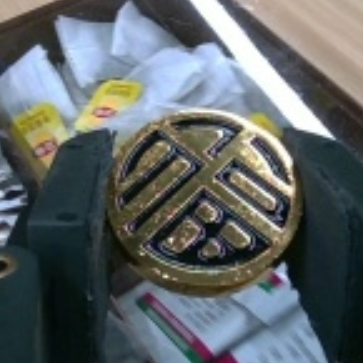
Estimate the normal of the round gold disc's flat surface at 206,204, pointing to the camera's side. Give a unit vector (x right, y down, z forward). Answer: (-0.05, -0.45, -0.89)
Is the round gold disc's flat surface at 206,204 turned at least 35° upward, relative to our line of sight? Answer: No
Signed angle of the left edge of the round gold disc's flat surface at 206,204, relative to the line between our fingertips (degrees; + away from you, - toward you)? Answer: 6
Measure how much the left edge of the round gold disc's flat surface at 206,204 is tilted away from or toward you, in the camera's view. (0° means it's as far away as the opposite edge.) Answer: 1° away
